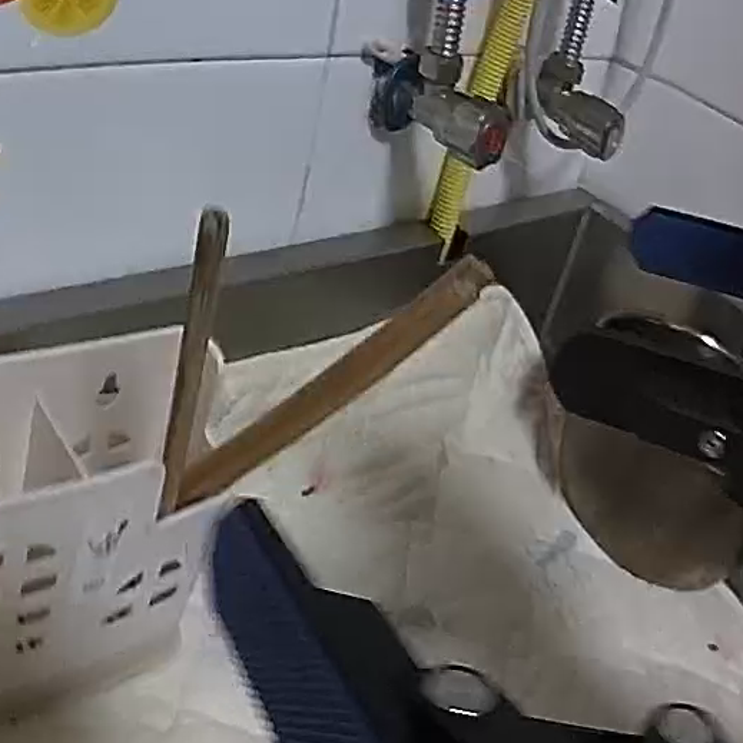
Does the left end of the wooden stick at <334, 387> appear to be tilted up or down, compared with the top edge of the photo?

down

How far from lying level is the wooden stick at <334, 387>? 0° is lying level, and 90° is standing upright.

60 degrees

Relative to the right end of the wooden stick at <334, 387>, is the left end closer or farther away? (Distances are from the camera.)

farther away

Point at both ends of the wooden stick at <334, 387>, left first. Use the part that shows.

<174, 500> and <486, 265>

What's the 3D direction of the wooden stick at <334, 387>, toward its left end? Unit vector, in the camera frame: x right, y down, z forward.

[-0.72, 0.51, 0.47]

